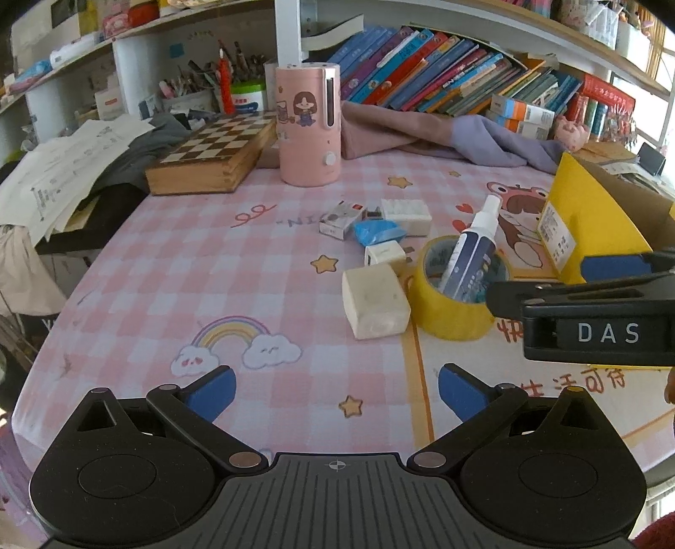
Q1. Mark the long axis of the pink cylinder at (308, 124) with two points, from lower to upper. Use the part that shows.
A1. (313, 186) and (305, 63)

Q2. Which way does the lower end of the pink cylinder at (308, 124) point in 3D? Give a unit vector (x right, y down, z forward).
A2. (0.02, 0.72, 0.69)

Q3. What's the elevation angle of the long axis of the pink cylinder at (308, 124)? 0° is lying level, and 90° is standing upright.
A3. 89°.

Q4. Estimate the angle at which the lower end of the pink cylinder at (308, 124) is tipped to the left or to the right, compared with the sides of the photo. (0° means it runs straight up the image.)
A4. 4° to the right.

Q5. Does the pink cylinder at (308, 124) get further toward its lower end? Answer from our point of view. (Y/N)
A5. Y

